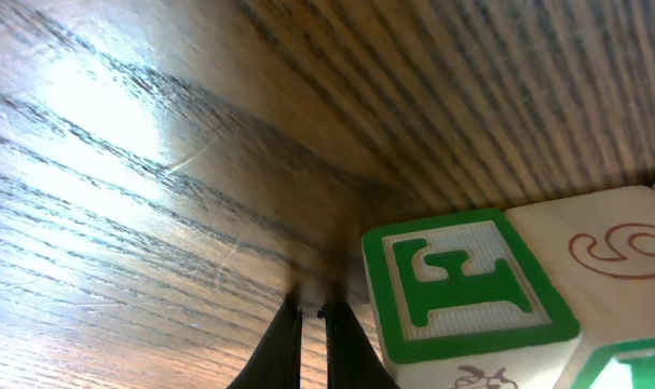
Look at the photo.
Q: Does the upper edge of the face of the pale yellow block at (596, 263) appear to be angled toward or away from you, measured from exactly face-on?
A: Away from me
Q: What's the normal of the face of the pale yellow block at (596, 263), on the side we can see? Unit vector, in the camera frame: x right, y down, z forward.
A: x=-0.12, y=-0.69, z=-0.72
